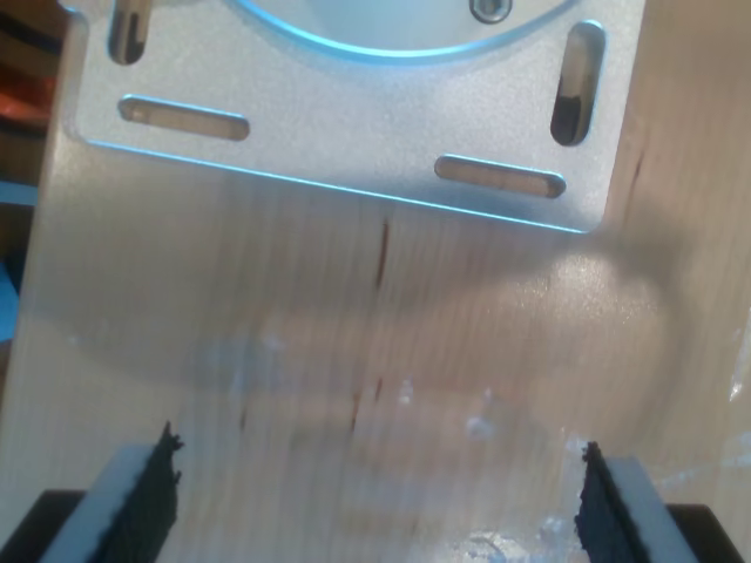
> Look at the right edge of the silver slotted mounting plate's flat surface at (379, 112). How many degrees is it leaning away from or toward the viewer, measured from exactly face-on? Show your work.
Normal (right, down, forward): x=0.00, y=0.08, z=-1.00
Result: 0 deg
